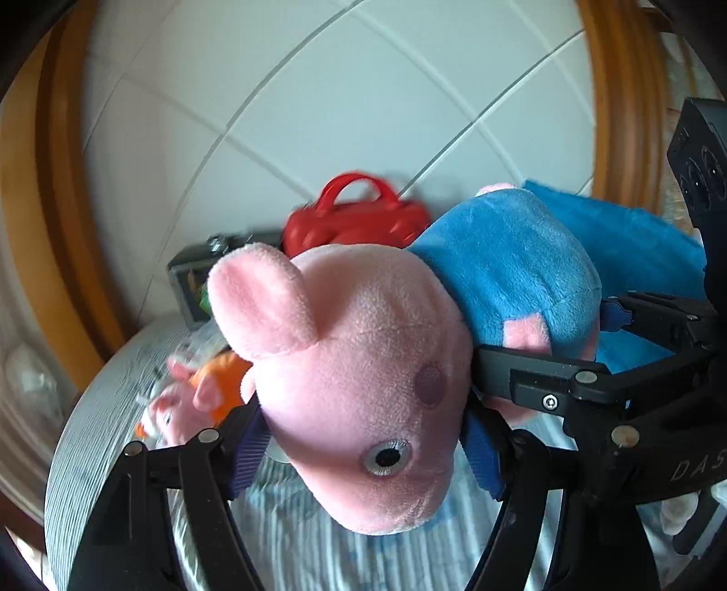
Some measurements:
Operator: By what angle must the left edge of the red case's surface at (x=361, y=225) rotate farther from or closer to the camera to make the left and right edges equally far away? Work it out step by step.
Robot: Normal (right, down, forward): [0.10, -0.04, -0.99]
Result: Turn it farther from the camera by 6°.
